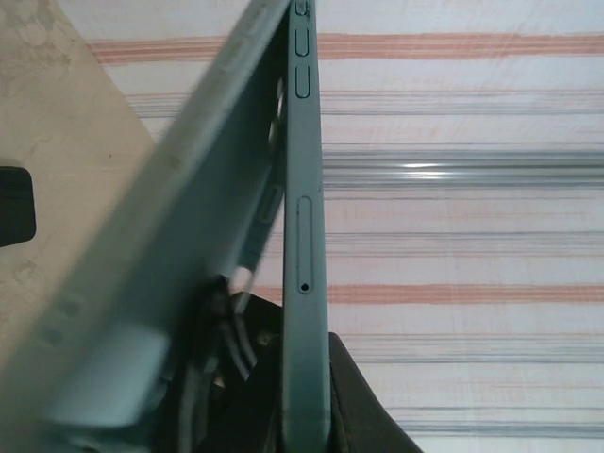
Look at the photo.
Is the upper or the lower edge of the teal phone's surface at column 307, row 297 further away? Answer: Upper
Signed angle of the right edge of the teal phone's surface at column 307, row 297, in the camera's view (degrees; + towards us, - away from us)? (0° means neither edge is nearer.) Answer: -1
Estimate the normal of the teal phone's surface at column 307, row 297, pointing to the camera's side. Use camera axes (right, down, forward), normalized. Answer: x=0.01, y=-0.44, z=-0.90
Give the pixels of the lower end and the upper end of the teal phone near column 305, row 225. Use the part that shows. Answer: column 307, row 452 and column 302, row 0
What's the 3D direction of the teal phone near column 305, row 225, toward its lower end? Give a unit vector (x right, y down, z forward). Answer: x=0.01, y=0.90, z=-0.44
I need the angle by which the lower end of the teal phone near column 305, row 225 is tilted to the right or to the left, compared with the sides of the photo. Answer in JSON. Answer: {"direction": "right", "degrees": 1}
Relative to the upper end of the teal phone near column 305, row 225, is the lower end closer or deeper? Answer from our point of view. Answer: Closer
